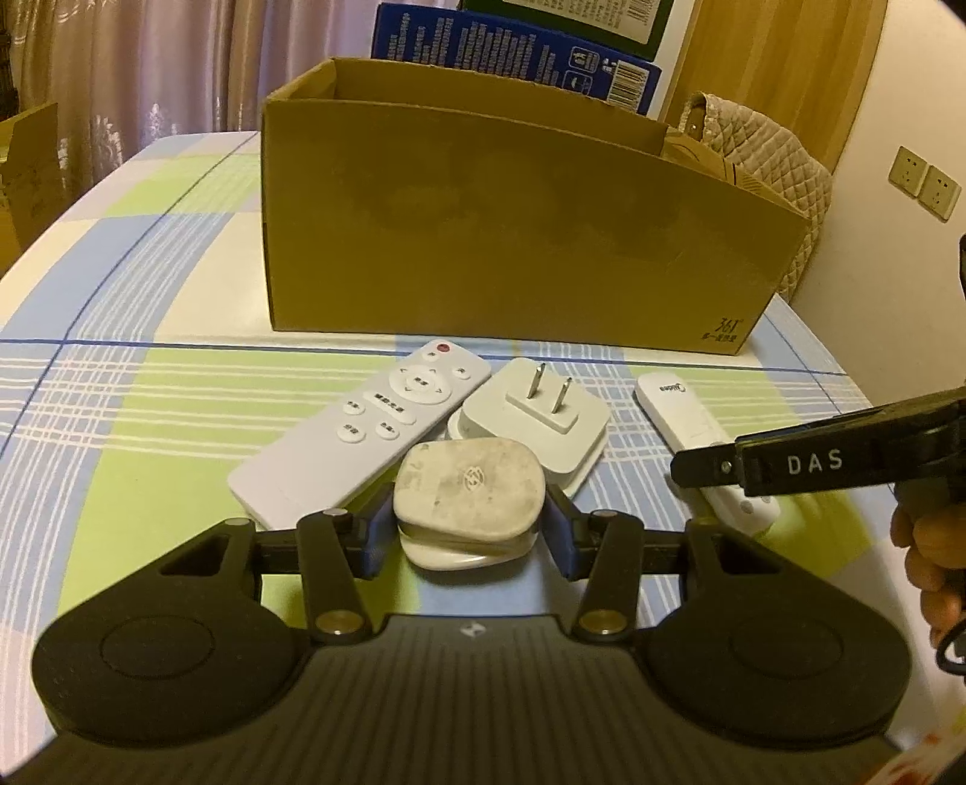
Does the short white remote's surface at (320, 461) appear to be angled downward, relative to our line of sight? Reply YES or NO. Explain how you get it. Normal (right, down, forward): [0.22, -0.75, -0.62]
Result: NO
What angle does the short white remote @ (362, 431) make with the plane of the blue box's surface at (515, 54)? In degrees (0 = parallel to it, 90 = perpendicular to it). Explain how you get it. Ends: left (249, 516); right (477, 347)
Axis, right to left (right, down, forward): [-0.49, 0.44, -0.75]
Other normal: [0.14, 0.72, -0.68]
Result: 50 degrees
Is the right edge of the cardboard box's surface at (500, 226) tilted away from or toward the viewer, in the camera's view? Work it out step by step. Normal (right, down, forward): [0.16, 0.75, -0.64]
Result: away
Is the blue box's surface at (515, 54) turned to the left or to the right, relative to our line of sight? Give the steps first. Normal (right, down, forward): [0.14, 0.72, -0.68]
Result: right
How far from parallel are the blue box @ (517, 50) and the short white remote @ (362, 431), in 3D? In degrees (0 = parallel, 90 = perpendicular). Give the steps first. Ends: right (654, 94); left (374, 27)
Axis, left to right (right, down, forward): [0.96, 0.06, 0.26]
Other ends: right (477, 347); left (249, 516)
Other axis, left to right: [0.49, -0.44, 0.75]
Result: 50 degrees
